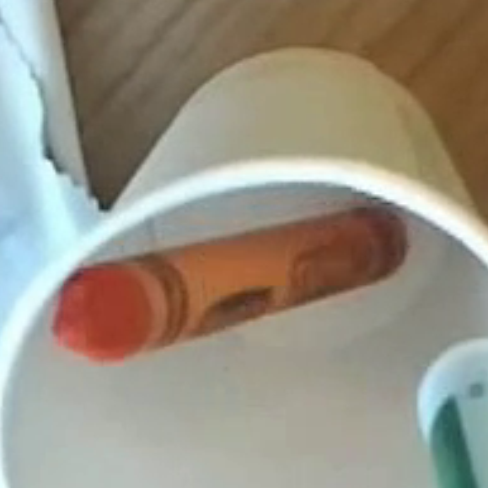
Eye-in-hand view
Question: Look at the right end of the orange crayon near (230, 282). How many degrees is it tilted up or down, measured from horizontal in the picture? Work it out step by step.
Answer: Ends: right (407, 232); left (54, 331)
Result: 16° up.

